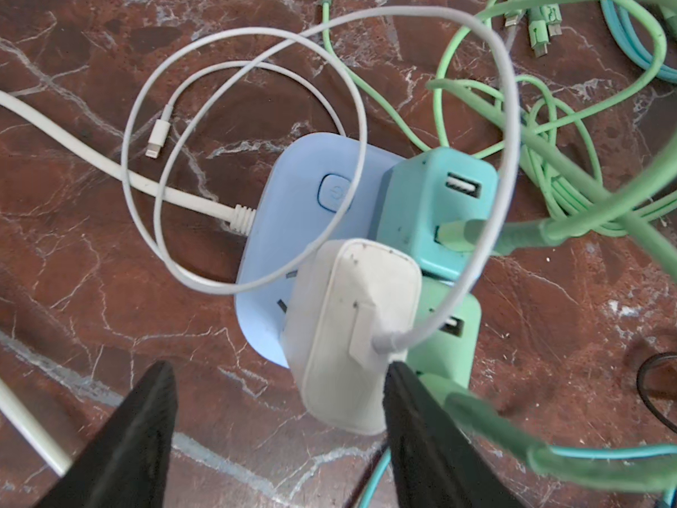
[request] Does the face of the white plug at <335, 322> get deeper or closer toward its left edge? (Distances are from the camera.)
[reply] Closer
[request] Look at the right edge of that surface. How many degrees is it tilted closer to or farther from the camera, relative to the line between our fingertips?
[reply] Farther by 4°
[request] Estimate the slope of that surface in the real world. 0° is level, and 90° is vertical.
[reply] 2°
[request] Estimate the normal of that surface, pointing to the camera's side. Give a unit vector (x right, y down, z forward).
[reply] (0.23, -0.02, -0.97)
